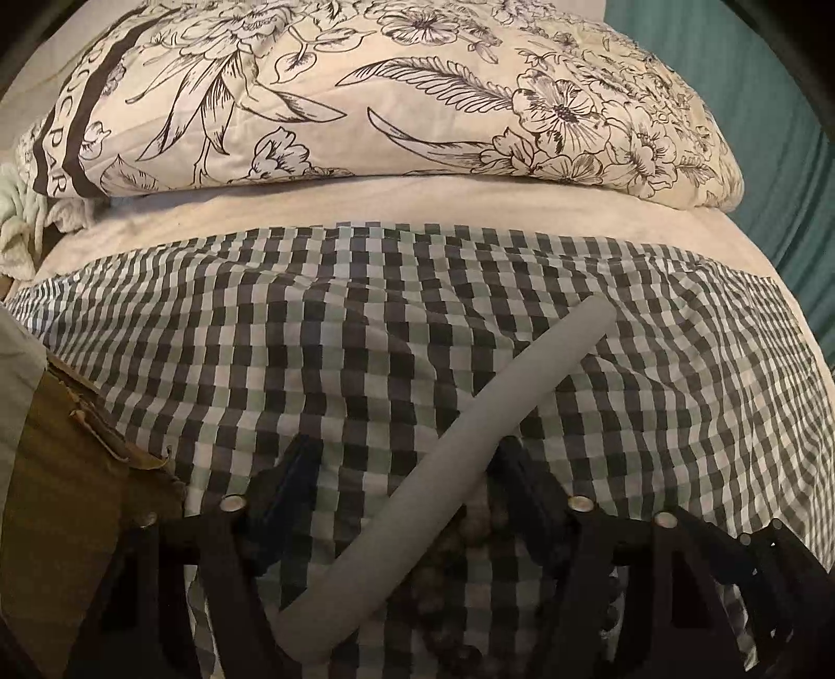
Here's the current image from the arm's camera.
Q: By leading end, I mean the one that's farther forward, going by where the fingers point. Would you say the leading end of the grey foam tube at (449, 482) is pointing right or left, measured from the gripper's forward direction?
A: right
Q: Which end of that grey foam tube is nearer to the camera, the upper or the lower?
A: the lower end
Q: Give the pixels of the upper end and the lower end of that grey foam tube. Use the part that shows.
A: (589, 286) and (277, 644)
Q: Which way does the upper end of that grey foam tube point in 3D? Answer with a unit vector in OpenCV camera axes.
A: x=0.65, y=-0.59, z=0.48
